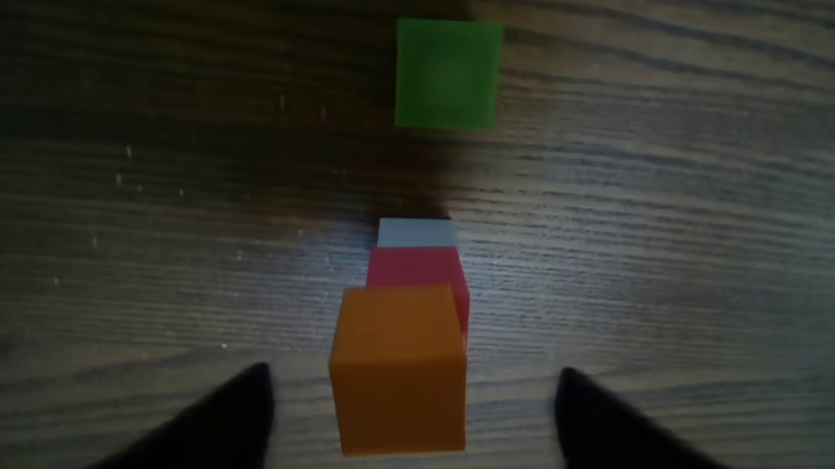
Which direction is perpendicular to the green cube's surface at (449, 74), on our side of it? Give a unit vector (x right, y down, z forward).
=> [0.05, 0.40, -0.92]
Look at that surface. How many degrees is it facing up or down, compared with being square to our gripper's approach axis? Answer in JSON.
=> {"direction": "up", "degrees": 3}
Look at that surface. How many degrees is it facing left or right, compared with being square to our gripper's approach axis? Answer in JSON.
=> {"direction": "right", "degrees": 5}
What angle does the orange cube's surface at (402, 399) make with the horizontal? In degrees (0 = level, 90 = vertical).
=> 4 degrees
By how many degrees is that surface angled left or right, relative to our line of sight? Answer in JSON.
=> {"direction": "right", "degrees": 2}
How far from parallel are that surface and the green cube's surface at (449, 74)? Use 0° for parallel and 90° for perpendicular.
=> 4 degrees
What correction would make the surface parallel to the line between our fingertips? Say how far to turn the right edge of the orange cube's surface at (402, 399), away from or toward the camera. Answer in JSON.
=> {"turn": "toward", "degrees": 6}
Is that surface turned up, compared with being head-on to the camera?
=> no
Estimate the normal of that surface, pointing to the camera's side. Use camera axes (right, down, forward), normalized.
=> [0.06, 0.33, -0.94]
